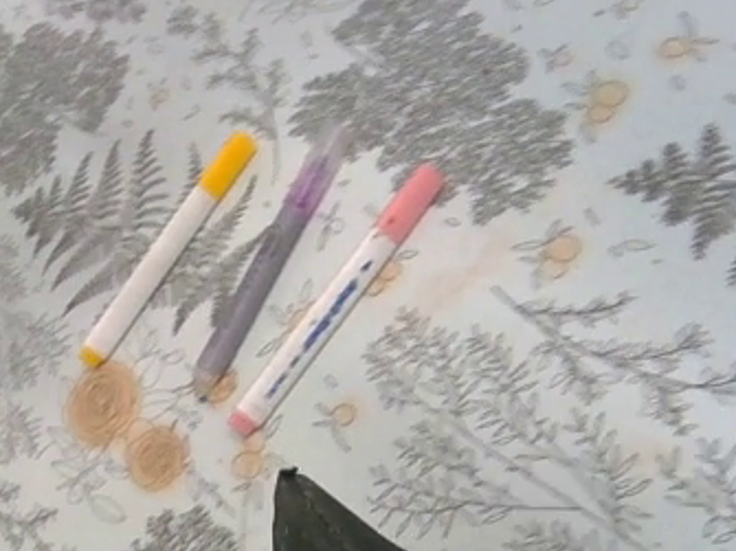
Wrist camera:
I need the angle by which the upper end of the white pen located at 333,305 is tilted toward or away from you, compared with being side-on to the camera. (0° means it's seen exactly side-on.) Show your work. Ends: upper 436,170; lower 237,432
Axis, lower to upper (right, down, forward): (0.59, -0.79, 0.16)
Result: away by 7°
